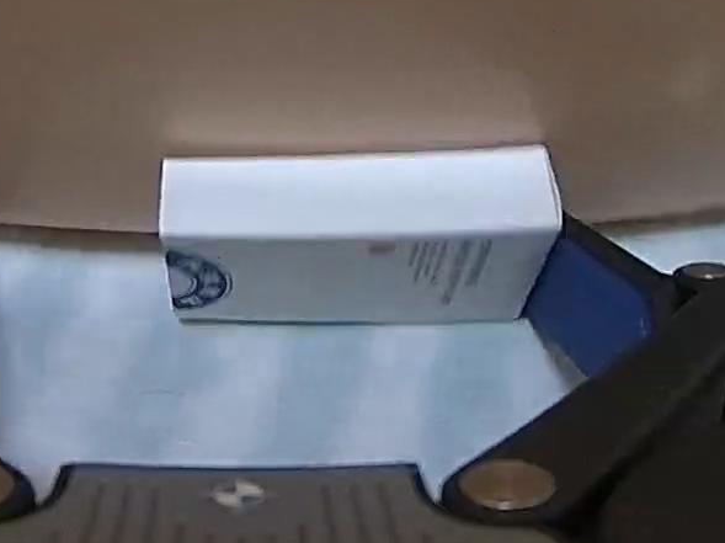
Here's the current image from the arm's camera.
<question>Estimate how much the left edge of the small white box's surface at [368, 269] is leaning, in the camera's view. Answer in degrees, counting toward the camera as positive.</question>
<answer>6</answer>
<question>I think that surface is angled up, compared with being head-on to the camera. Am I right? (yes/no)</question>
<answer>no</answer>
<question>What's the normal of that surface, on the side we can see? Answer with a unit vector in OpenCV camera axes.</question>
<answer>[0.05, 0.87, -0.49]</answer>
